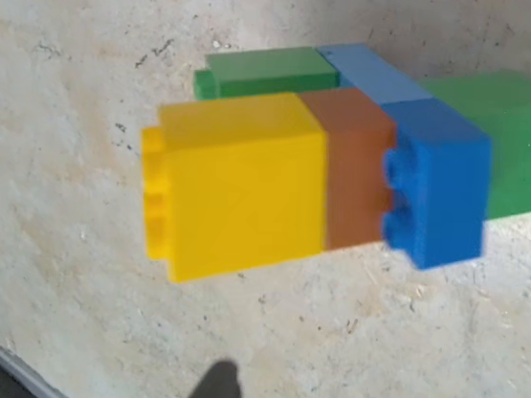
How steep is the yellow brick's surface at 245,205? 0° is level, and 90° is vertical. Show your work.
Normal (right, down, forward): x=0.15, y=0.49, z=-0.86
Up: x=-0.62, y=0.39, z=-0.68
Result: 47 degrees
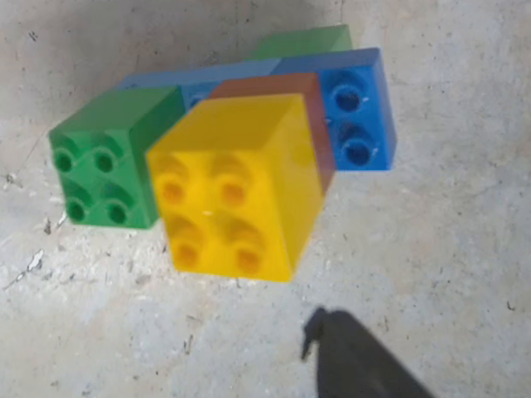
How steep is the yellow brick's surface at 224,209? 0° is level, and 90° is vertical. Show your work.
Normal (right, down, forward): x=-0.16, y=0.49, z=-0.86
Up: x=0.39, y=0.37, z=-0.85
Result: 33 degrees
